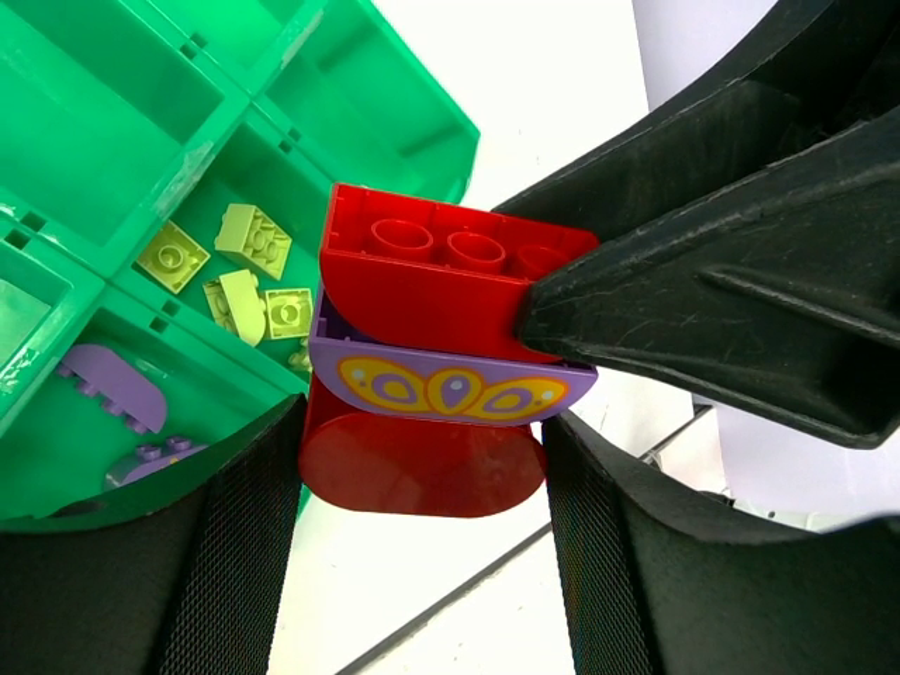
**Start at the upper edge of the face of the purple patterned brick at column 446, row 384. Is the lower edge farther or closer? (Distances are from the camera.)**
Farther

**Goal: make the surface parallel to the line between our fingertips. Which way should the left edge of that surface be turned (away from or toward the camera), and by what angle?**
Turn it away from the camera by 1 degree

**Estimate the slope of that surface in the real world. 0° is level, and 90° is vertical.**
63 degrees

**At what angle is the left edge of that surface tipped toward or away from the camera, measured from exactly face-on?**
Toward by 1 degree

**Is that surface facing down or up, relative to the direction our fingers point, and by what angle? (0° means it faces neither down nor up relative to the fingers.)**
0 degrees

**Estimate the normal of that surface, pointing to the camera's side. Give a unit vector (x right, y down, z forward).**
(0.01, 0.76, -0.64)

